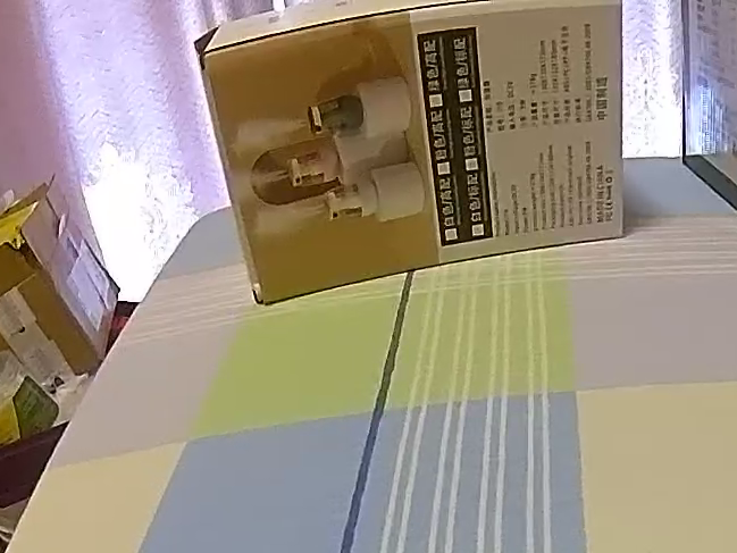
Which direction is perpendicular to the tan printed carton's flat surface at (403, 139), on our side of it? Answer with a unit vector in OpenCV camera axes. x=0.13, y=0.38, z=-0.92
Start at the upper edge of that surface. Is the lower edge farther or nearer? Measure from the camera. farther
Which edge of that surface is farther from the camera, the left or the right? the right edge
